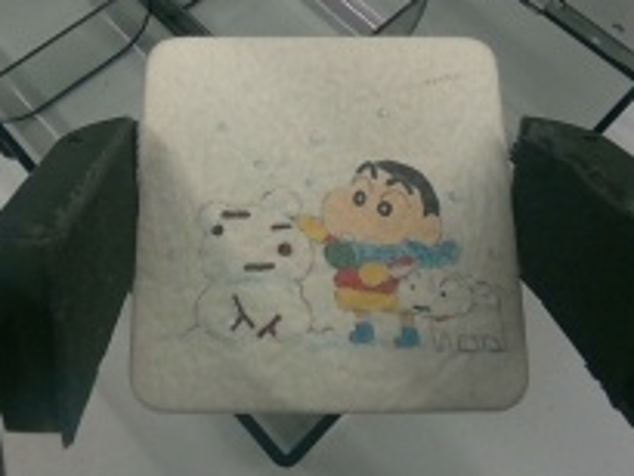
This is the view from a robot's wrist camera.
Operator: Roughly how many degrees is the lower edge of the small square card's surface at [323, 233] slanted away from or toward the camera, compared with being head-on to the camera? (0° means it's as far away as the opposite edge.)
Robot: toward the camera by 8 degrees
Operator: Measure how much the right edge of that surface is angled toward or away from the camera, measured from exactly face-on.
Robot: away from the camera by 3 degrees
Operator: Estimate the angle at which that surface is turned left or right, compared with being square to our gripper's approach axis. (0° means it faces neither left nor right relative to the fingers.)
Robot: left by 3 degrees
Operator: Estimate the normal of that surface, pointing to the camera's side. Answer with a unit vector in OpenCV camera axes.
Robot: x=0.04, y=-0.13, z=-0.99
